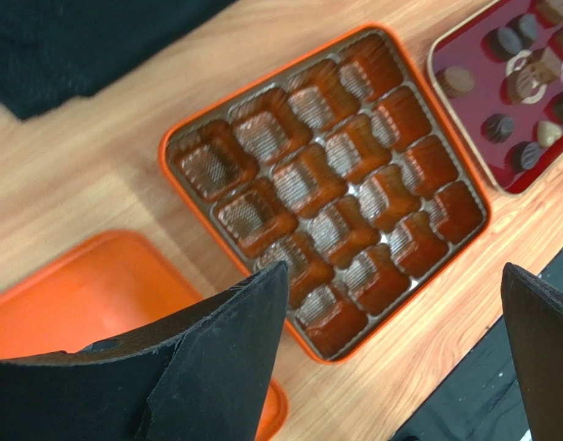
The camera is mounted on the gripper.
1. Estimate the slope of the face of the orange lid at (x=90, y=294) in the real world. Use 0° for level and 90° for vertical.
0 degrees
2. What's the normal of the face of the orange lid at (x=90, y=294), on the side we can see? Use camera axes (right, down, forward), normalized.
x=0.18, y=-0.01, z=-0.98
